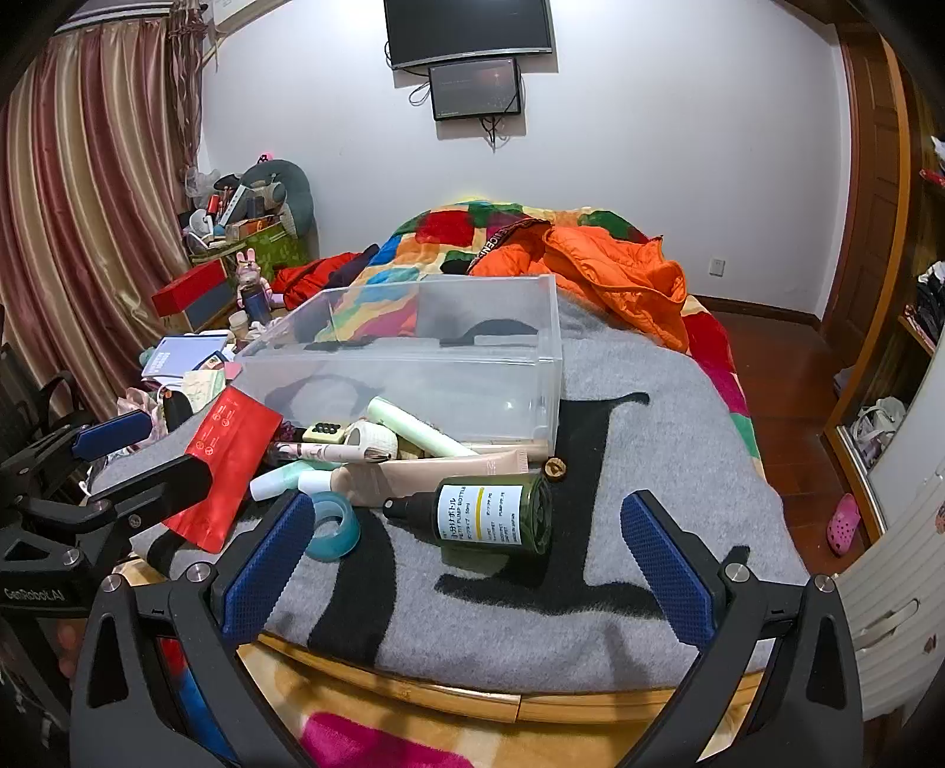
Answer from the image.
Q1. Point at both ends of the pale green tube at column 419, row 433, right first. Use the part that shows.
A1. column 471, row 461 and column 368, row 404

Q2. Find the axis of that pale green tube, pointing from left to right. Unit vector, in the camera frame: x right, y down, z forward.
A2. [0.88, 0.42, -0.23]

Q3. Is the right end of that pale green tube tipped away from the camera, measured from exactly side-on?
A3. no

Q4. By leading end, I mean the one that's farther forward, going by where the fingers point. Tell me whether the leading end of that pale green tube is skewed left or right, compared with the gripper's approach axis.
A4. left

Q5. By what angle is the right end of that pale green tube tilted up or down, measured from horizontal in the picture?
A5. 29 degrees down

